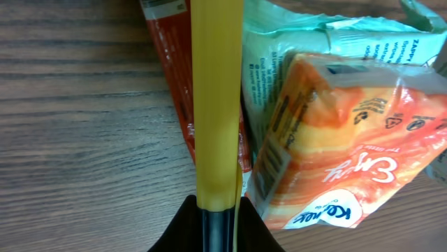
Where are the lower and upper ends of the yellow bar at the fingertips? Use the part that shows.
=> [218, 211] and [215, 0]
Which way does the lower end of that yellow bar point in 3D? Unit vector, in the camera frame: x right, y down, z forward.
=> x=0.00, y=0.93, z=0.37
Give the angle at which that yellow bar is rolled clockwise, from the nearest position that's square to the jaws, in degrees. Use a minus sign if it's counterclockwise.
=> -1
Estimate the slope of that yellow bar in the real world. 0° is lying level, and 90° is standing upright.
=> 11 degrees
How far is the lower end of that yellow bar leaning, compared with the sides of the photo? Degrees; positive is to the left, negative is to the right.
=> -1
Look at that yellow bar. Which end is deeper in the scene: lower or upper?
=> the lower end
